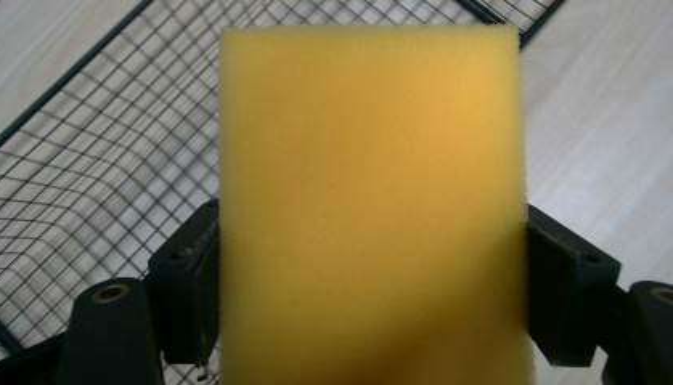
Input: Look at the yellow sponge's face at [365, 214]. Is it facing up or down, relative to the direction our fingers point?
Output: Up
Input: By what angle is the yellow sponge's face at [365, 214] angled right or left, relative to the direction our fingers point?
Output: 2 degrees right
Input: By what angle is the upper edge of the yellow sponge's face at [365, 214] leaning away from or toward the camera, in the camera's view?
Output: 6 degrees toward the camera
